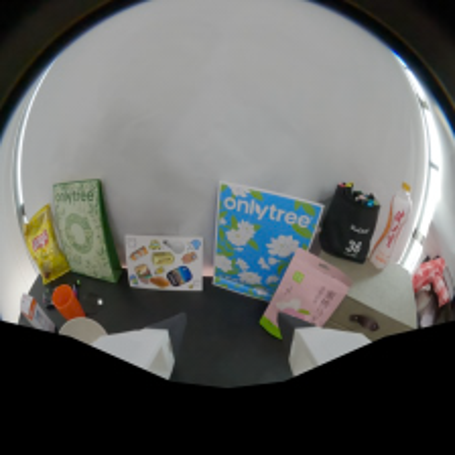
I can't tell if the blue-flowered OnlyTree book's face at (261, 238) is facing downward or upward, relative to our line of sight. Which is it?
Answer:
Down.
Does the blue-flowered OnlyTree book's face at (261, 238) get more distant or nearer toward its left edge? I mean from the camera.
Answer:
More distant.
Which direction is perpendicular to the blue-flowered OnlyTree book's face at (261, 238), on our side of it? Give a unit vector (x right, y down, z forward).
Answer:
x=-0.36, y=0.42, z=-0.83
